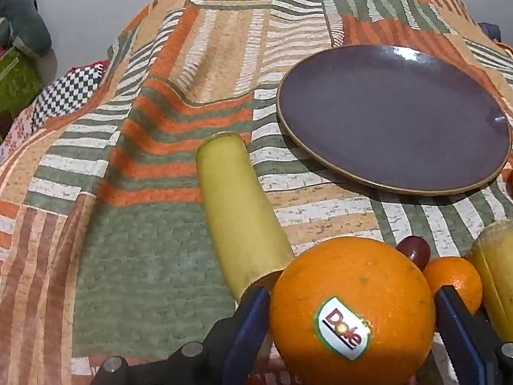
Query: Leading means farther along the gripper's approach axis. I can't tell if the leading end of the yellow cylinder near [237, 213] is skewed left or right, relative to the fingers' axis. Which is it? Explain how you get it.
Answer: Ends: upper [213, 135]; lower [267, 289]
Axis, lower to upper (right, down, forward): x=-0.30, y=-0.69, z=0.66
Fingers: x=0.31, y=-0.19, z=0.93
Result: Left.
